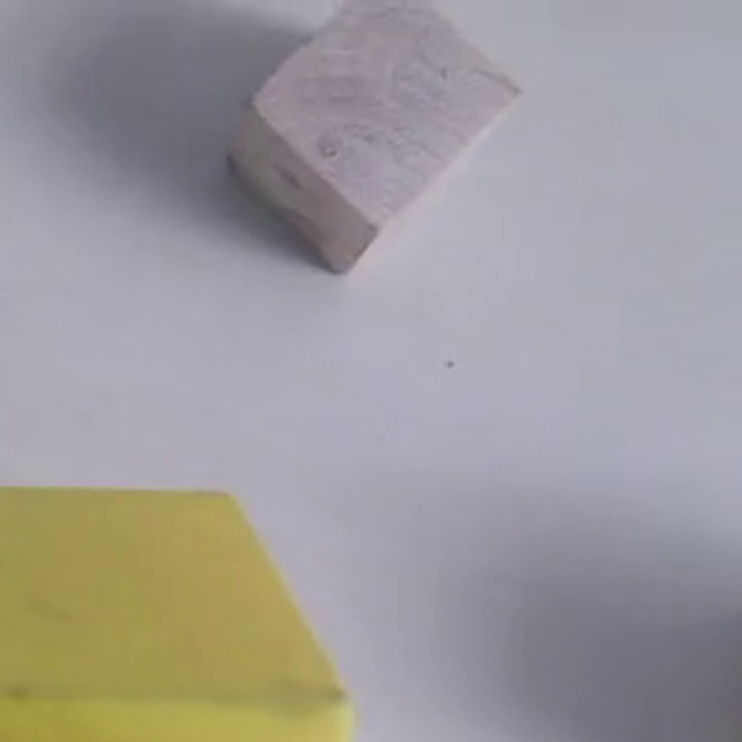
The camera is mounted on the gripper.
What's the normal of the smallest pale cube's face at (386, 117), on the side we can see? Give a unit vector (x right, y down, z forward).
(0.18, -0.17, -0.97)
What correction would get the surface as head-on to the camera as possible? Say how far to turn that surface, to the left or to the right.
Turn it to the left by 11°
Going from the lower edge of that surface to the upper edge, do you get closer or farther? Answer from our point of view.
Farther
